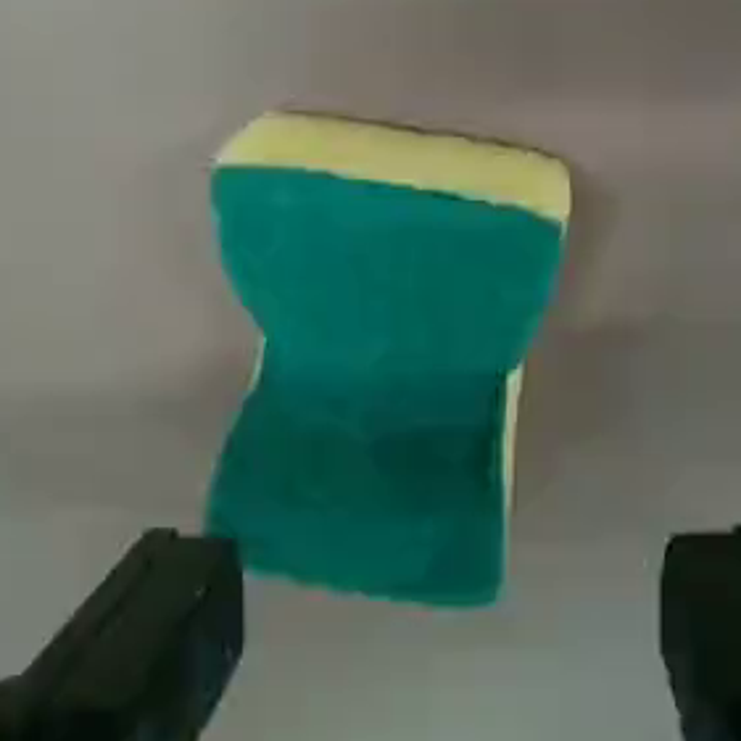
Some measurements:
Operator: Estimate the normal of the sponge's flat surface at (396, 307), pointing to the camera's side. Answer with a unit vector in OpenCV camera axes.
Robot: (-0.18, 0.58, -0.79)
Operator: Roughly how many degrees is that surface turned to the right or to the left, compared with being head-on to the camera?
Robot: left by 11°
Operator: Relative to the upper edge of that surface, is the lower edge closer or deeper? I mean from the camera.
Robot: deeper
